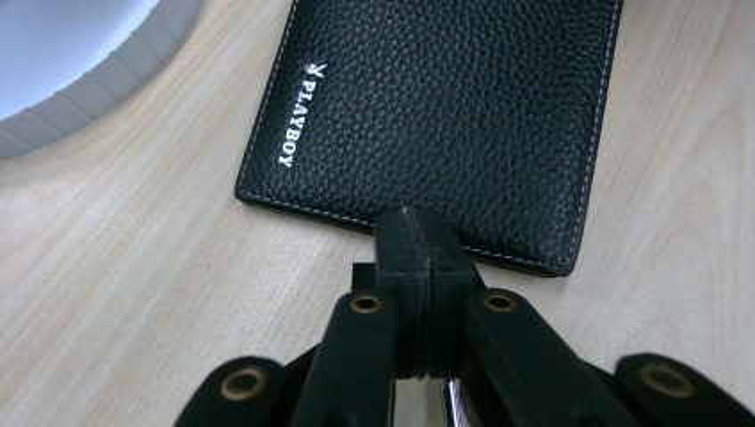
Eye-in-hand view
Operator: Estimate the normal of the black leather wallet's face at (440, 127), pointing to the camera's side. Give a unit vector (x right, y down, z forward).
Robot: (-0.04, -0.20, -0.98)
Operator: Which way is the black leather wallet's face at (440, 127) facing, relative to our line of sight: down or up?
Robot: Up.
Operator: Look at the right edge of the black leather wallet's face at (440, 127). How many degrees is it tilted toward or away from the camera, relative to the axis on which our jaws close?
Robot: 2° toward.
